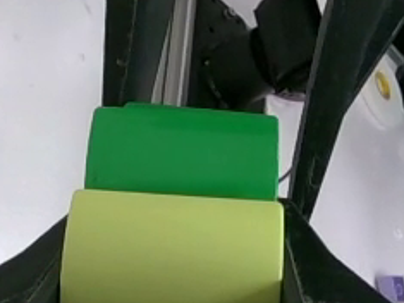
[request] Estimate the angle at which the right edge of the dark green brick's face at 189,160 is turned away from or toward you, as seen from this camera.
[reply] Away from me by 1°.
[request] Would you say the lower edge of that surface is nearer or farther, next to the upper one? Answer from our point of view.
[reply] Nearer.
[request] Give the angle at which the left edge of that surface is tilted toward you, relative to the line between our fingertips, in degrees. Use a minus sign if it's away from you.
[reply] 2
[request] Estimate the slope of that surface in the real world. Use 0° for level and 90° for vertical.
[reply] 48°.
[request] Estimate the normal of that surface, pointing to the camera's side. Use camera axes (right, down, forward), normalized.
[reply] x=0.03, y=-0.26, z=-0.96
